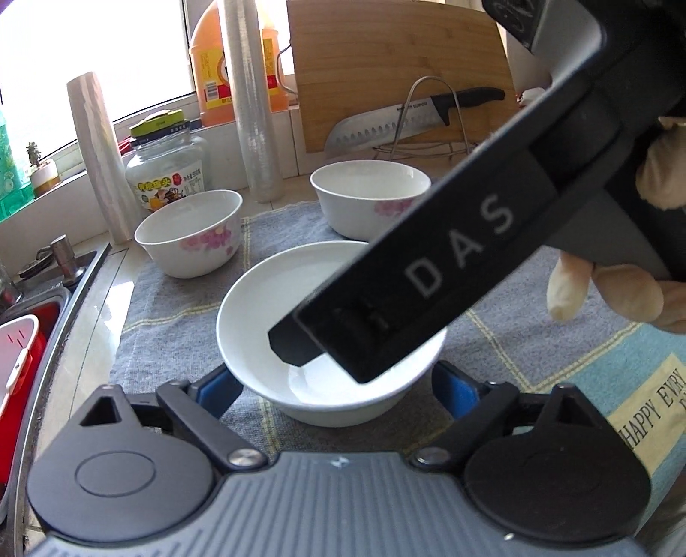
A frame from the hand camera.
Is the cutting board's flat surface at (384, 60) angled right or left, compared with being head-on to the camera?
right
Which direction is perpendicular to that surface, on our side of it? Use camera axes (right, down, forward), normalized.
x=0.16, y=0.23, z=-0.96
